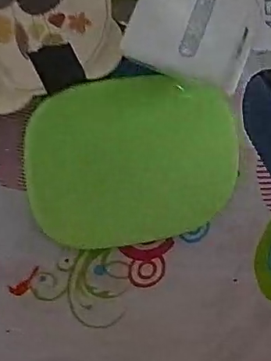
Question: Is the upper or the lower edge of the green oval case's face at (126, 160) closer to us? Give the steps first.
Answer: Normal (right, down, forward): [0.23, 0.21, -0.95]
Result: The upper edge.

